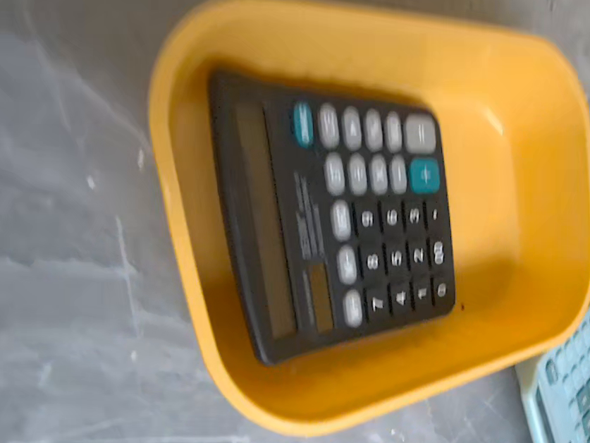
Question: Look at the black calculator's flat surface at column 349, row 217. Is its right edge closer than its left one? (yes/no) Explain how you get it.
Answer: Normal (right, down, forward): (0.48, -0.12, -0.87)
Result: no

